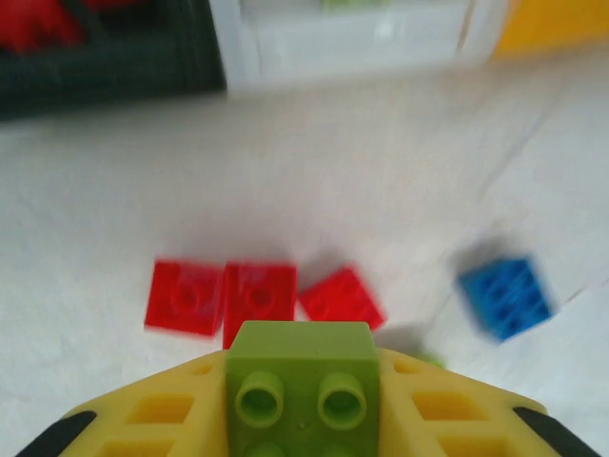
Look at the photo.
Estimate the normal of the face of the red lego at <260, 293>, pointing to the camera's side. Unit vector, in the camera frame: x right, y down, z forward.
x=0.07, y=-0.03, z=-1.00

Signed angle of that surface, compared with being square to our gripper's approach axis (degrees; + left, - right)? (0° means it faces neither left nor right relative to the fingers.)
-4

